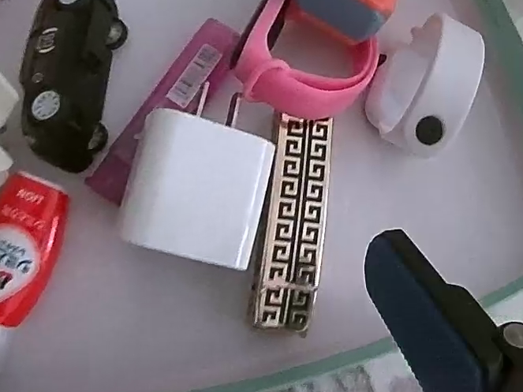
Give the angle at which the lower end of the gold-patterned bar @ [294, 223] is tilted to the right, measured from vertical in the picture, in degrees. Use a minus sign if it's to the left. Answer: -8
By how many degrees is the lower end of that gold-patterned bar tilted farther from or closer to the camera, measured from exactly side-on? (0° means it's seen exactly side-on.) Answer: closer by 8 degrees
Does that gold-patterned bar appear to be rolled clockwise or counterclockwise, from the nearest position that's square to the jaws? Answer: CW
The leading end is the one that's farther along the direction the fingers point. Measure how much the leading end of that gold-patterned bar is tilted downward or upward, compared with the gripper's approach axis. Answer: up by 54 degrees
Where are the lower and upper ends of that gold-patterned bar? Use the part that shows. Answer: [275, 331] and [307, 115]
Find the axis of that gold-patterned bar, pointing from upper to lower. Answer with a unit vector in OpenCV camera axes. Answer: [-0.14, 0.97, -0.17]
